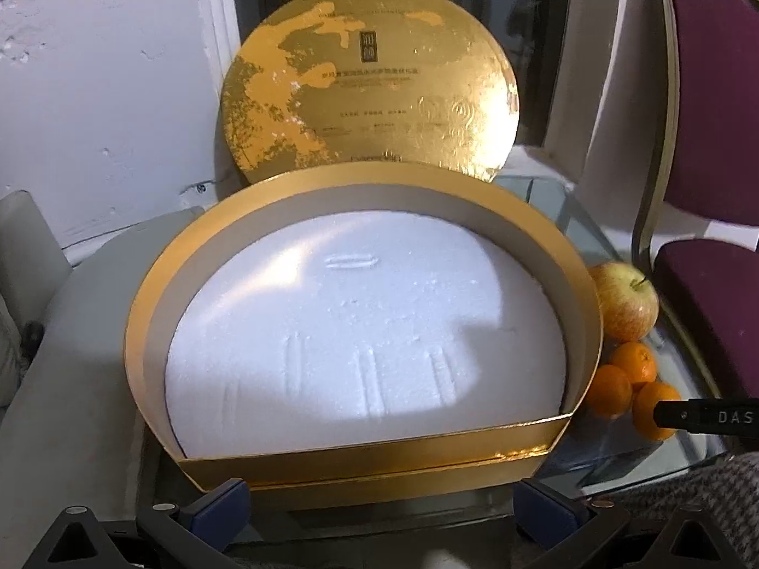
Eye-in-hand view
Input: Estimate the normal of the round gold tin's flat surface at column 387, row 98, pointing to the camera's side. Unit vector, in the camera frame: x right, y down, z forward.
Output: [0.05, 0.15, -0.99]
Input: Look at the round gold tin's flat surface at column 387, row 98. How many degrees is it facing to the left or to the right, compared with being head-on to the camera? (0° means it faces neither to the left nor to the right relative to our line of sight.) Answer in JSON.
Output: {"direction": "right", "degrees": 4}
